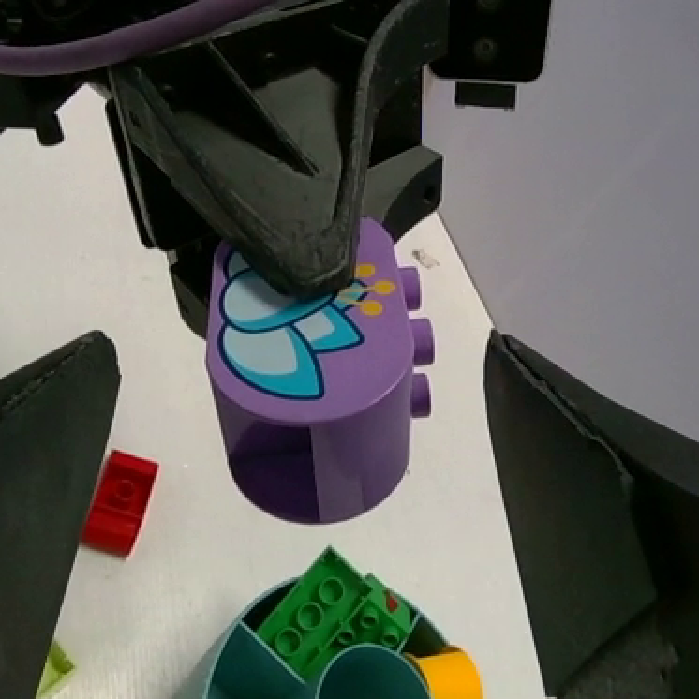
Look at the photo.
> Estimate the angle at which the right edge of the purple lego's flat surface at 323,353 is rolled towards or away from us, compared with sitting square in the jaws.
3° towards us
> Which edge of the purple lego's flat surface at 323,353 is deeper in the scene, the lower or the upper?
the upper edge
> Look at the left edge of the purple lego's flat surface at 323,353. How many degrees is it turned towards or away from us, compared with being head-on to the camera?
4° away from us
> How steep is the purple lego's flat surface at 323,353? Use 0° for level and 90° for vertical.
27°
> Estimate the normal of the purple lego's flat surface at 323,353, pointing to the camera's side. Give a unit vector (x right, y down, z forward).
x=-0.03, y=-0.66, z=-0.75
